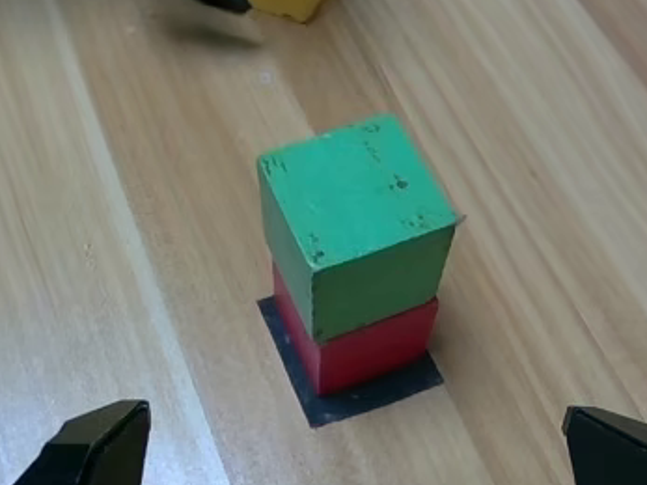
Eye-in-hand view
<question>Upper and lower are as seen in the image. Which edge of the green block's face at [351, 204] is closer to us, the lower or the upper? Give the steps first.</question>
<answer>Normal (right, down, forward): [0.02, -0.58, -0.81]
Result: The lower edge</answer>
